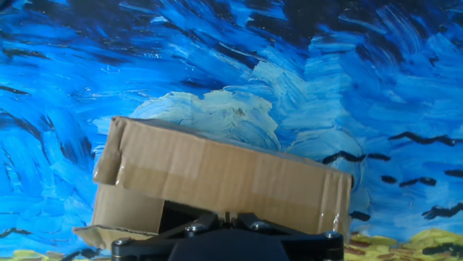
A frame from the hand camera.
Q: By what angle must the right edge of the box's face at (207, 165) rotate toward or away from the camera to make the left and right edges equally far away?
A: turn it 3° toward the camera
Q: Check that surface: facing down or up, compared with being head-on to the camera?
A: up
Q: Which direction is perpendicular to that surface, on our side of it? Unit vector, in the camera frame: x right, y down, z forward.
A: x=0.12, y=-0.45, z=-0.88
